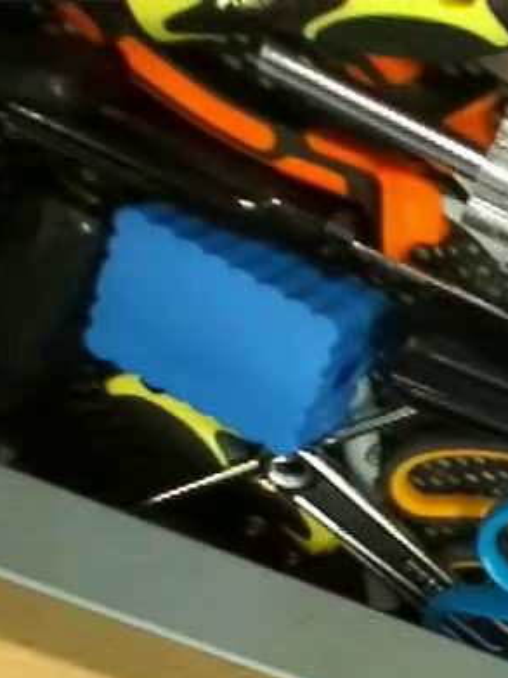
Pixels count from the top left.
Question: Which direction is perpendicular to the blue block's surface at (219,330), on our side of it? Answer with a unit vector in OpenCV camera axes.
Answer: [-0.53, 0.28, -0.80]

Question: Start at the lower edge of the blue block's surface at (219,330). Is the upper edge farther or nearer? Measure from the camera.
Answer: nearer

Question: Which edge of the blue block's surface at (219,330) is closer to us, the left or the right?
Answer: right

